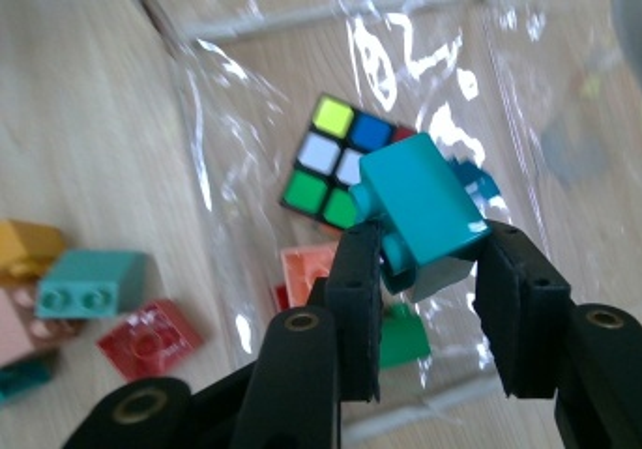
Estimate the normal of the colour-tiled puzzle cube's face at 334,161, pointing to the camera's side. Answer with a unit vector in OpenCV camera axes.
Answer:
x=-0.01, y=-0.12, z=-0.99
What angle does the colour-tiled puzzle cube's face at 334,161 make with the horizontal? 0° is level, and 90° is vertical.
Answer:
1°
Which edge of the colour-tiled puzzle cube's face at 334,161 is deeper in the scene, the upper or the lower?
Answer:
upper
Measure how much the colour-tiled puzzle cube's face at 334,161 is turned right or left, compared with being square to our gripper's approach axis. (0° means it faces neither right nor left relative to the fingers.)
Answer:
10° right
